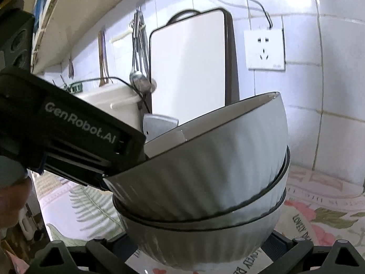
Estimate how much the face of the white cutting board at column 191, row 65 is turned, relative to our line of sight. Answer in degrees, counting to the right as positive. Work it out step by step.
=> Normal (right, down, forward): x=-0.70, y=0.16, z=-0.69
Result: -43
